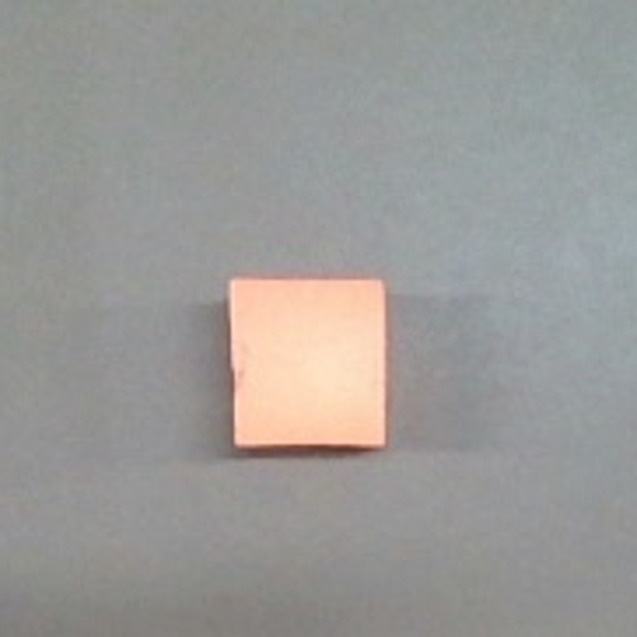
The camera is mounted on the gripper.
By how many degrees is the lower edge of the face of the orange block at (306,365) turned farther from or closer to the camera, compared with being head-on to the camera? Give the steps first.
Normal (right, down, forward): x=-0.06, y=-0.06, z=-1.00
Result: Closer to the camera by 2°
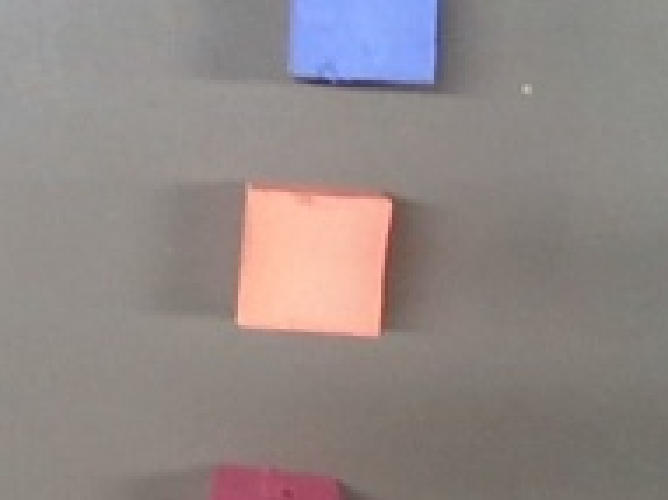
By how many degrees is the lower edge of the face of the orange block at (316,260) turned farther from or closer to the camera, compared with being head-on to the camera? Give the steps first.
Normal (right, down, forward): x=-0.02, y=0.11, z=-0.99
Result: Farther from the camera by 7°
